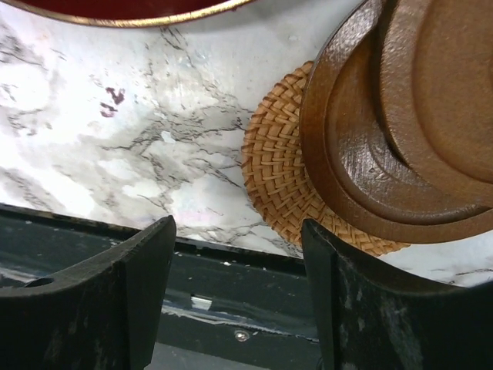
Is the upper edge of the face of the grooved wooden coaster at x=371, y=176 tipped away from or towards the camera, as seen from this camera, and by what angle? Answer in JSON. {"direction": "towards", "degrees": 25}
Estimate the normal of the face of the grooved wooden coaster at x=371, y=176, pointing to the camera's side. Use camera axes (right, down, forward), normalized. x=-0.14, y=0.44, z=-0.89
